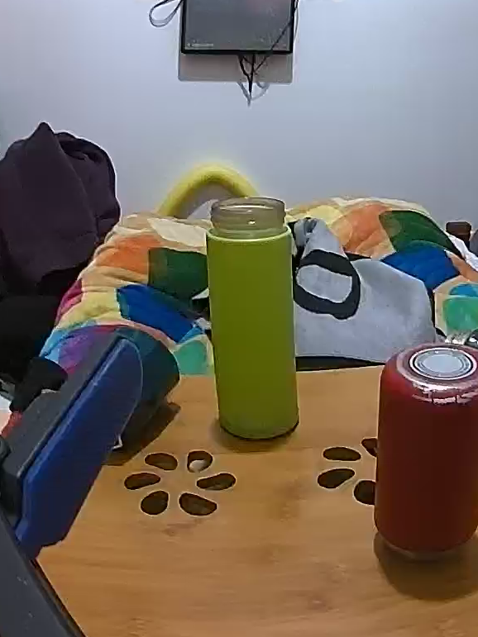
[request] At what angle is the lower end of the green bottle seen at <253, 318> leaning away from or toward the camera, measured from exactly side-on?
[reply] 23° away from the camera
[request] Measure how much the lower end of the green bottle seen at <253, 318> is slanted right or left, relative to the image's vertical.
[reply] 4° right
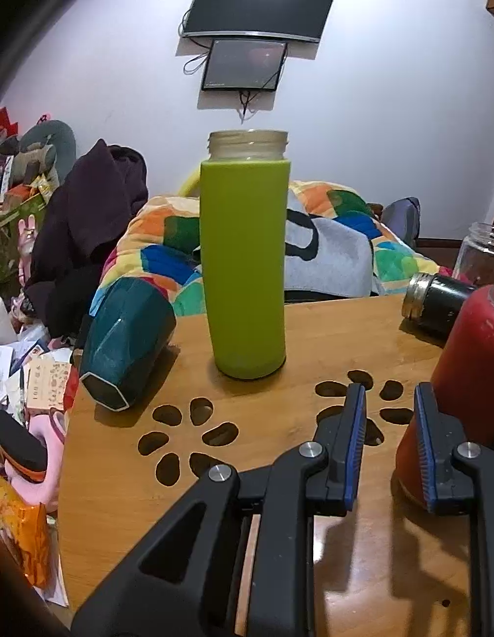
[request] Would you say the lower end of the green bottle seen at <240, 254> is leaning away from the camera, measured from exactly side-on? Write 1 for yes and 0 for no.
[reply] 1
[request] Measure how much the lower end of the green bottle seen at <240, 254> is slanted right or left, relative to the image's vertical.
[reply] 1° right
